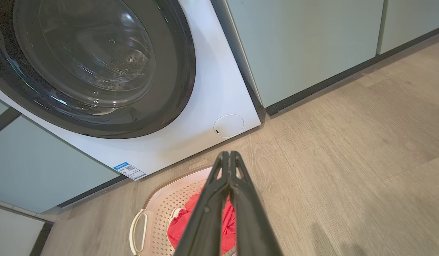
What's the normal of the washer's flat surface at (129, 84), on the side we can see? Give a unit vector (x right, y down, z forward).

[0.09, 0.64, -0.76]

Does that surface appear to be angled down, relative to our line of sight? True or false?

true

